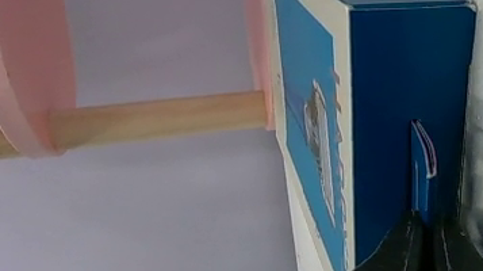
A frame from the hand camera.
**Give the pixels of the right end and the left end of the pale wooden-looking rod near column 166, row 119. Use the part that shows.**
column 266, row 108 and column 50, row 131

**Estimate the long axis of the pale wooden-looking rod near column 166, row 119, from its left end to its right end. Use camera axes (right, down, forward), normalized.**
[0.99, -0.13, 0.08]

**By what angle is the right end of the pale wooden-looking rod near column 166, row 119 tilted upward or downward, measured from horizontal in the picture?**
6° up

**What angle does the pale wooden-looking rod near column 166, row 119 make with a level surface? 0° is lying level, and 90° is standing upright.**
88°

